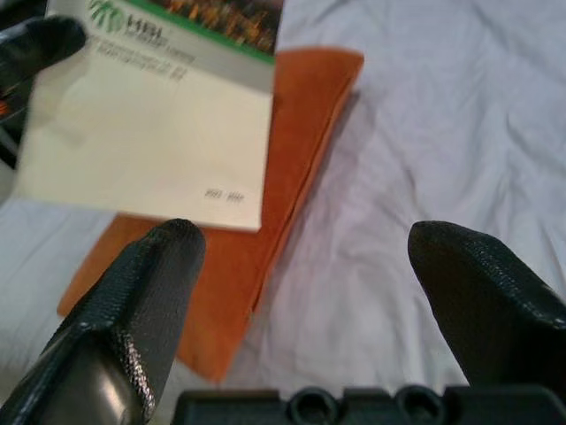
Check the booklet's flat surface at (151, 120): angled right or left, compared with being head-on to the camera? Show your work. Normal (right, down, forward): (0.58, -0.03, -0.82)
Result: right
